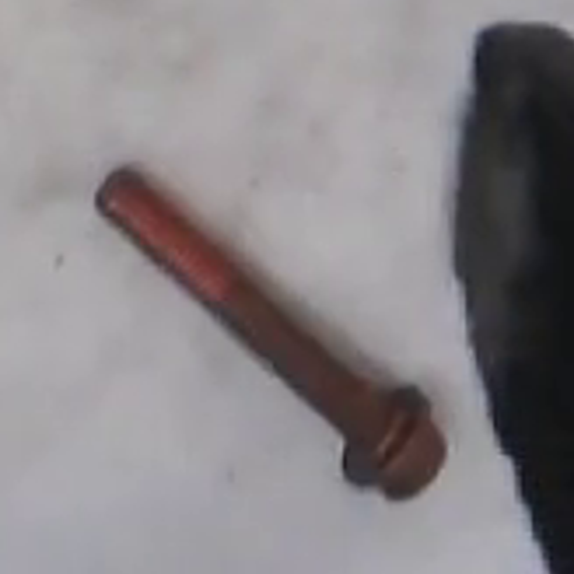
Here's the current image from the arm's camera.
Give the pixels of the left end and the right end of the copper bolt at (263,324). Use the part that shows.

(108,179) and (433,481)

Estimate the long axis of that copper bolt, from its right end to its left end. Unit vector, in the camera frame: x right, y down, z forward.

(-0.71, -0.61, -0.35)

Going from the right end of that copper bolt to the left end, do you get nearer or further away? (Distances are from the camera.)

Nearer.

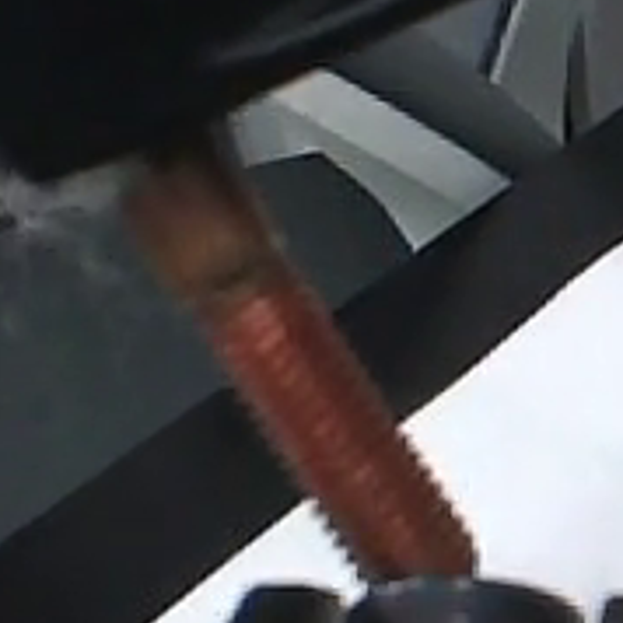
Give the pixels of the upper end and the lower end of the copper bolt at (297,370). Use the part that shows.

(159,147) and (434,594)

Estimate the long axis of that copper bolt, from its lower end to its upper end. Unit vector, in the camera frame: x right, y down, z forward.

(-0.51, -0.84, -0.17)

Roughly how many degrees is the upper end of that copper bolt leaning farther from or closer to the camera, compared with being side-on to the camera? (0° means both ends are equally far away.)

Closer by 12 degrees.

